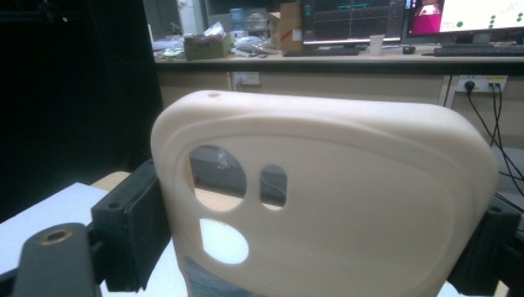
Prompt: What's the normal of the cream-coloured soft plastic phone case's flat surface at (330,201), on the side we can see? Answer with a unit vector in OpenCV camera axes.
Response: x=-0.24, y=0.35, z=-0.90

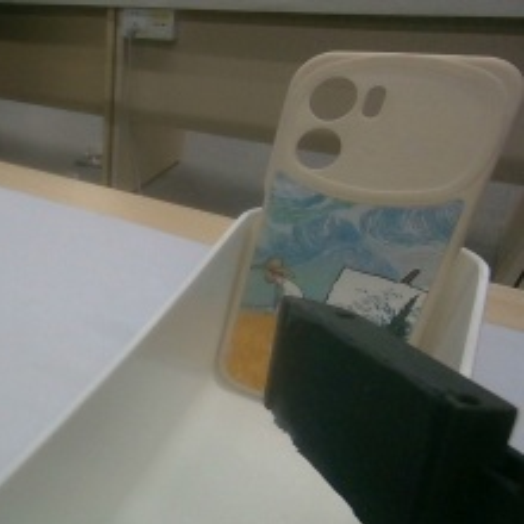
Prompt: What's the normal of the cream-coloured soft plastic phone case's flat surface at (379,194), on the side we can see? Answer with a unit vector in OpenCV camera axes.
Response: x=-0.19, y=0.21, z=-0.96

